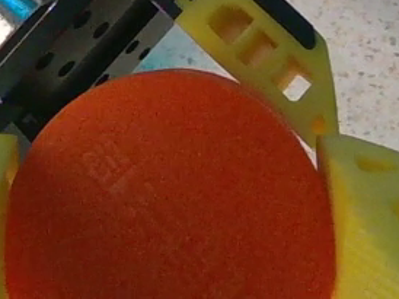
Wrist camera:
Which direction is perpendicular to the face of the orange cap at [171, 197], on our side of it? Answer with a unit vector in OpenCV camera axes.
(0.01, -0.04, -1.00)
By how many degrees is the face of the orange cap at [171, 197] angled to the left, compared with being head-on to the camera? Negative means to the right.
2
